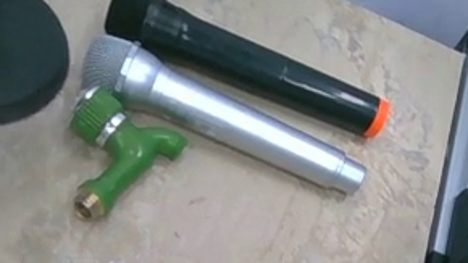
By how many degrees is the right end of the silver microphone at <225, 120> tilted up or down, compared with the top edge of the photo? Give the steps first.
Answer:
Ends: right <361, 183>; left <86, 55>
Result: 25 degrees down
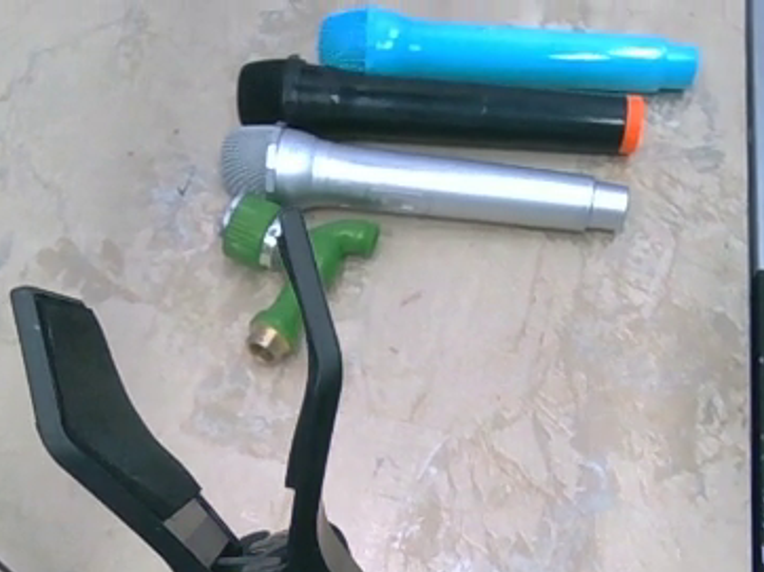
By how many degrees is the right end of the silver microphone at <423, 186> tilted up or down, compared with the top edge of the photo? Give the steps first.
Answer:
Ends: right <626, 212>; left <221, 161>
Result: 7 degrees down
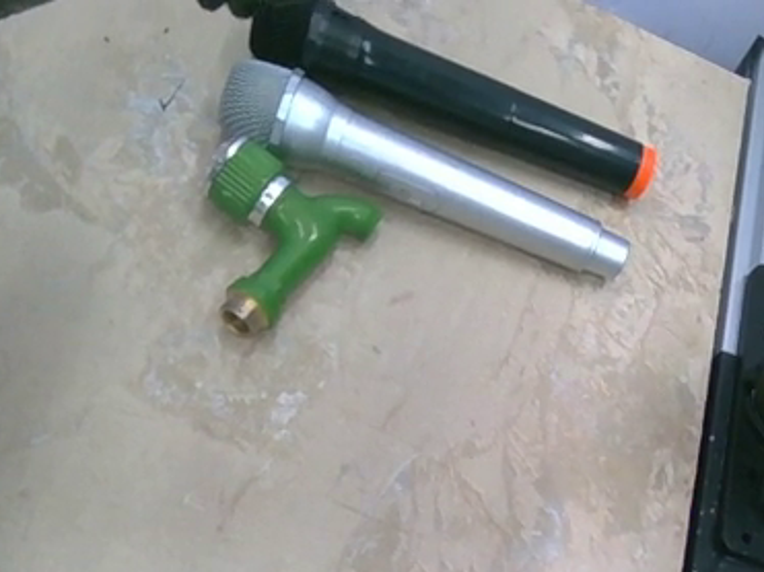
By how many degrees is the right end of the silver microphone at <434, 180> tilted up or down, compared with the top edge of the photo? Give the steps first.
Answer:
Ends: right <625, 264>; left <225, 87>
Result: 24 degrees down
